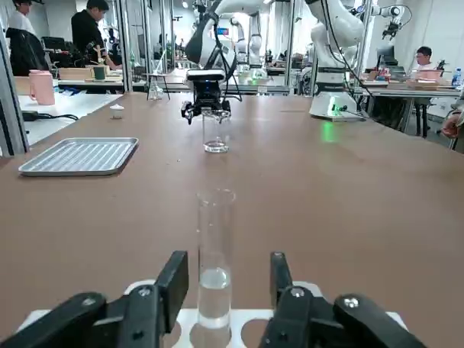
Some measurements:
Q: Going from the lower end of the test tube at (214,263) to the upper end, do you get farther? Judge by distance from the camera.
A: No.
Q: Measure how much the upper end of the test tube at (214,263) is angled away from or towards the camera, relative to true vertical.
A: 0°.
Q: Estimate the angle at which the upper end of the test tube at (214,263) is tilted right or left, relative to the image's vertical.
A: 0°.
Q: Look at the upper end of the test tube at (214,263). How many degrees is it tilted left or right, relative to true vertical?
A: 0°.
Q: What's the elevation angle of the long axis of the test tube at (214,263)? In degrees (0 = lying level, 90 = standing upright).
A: 90°.
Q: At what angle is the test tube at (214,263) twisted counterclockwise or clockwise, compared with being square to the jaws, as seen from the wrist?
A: 3° clockwise.
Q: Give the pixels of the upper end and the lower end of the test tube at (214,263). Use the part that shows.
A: (214,189) and (215,347)
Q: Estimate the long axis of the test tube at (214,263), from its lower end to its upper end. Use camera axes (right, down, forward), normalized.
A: (0.02, -0.93, -0.37)
